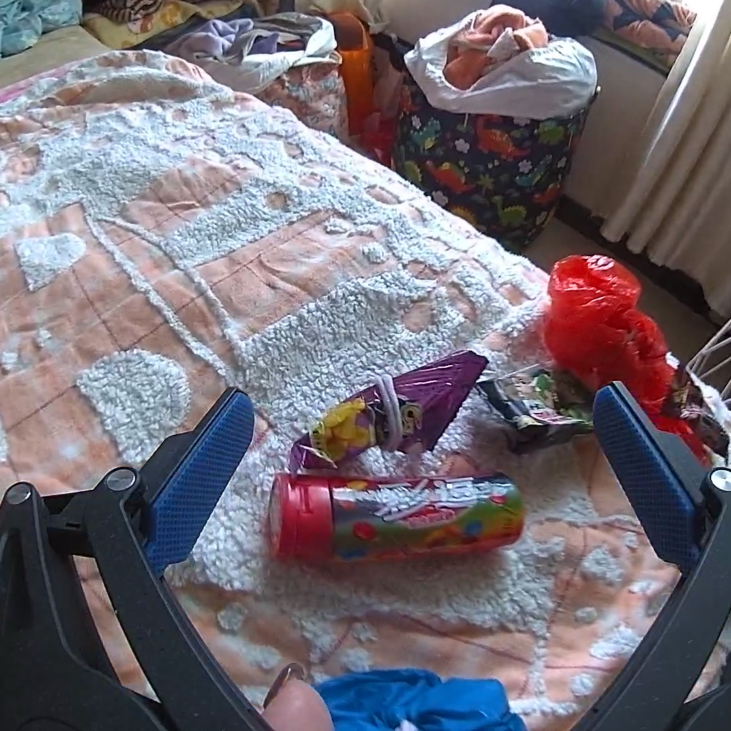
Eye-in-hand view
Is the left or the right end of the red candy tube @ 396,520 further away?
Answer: Right.
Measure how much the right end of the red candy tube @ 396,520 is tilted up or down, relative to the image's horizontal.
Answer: Up by 2°.
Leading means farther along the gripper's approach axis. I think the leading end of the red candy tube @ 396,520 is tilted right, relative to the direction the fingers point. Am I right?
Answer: Yes.
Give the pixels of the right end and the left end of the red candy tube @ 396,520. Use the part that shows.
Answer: 523,507 and 269,517
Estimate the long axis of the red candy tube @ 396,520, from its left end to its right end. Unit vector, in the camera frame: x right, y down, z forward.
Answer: x=0.97, y=0.08, z=0.23
